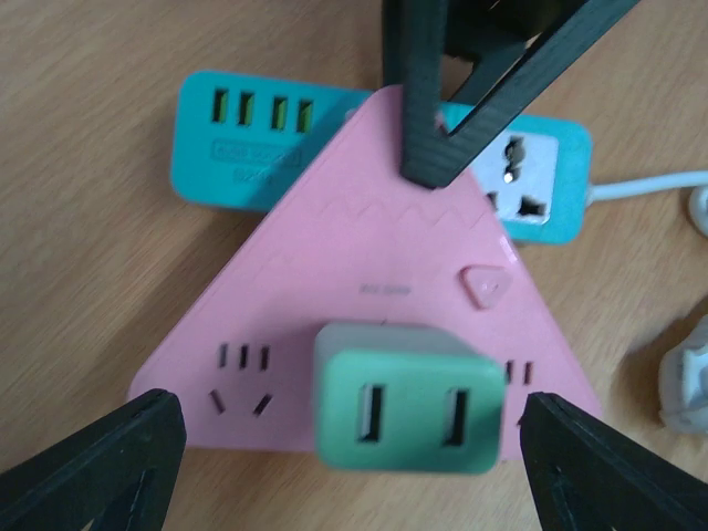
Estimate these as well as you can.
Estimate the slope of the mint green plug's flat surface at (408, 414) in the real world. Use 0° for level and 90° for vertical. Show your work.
Normal (right, down, forward): x=0.10, y=0.02, z=-0.99
Up: x=0.11, y=-0.28, z=-0.95
Result: 17°
